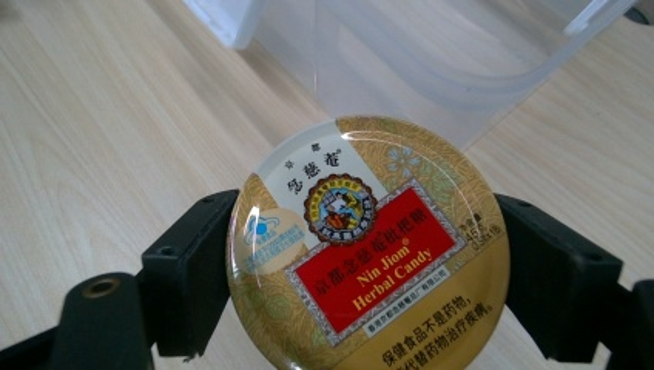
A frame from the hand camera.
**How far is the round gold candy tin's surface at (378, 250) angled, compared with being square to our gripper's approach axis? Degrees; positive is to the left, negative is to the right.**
1

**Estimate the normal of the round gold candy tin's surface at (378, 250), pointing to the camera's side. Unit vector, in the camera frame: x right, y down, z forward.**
x=0.00, y=-0.24, z=-0.97

